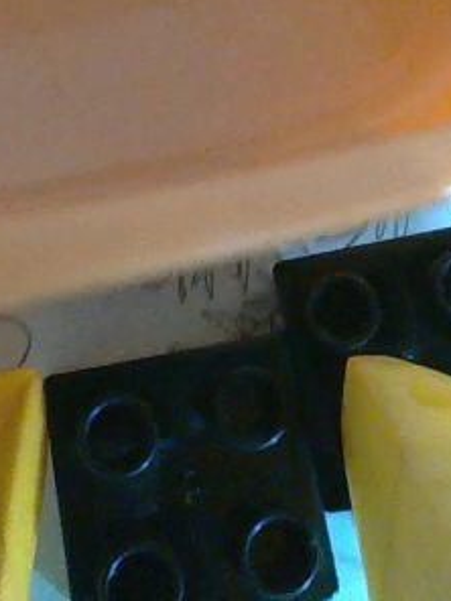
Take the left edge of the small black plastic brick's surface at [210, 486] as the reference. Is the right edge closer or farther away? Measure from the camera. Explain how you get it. Normal (right, down, forward): x=0.17, y=-0.07, z=-0.98
Result: farther away
